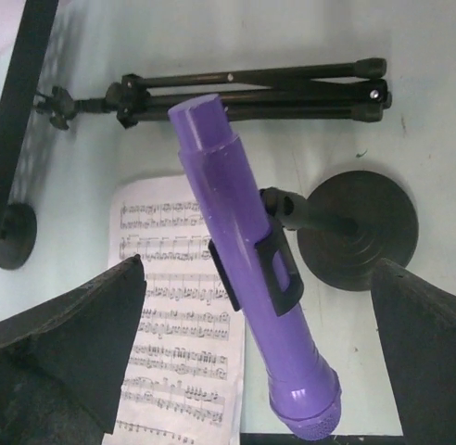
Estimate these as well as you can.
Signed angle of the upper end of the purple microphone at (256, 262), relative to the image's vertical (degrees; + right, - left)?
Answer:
-22
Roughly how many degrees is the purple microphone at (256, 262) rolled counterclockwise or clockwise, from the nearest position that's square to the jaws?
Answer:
21° counterclockwise
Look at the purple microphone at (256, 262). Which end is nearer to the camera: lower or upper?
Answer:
upper
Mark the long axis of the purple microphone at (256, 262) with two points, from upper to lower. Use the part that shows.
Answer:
(191, 99) and (325, 437)
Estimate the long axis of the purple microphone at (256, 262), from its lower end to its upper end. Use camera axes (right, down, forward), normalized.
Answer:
x=-0.35, y=-0.86, z=-0.38
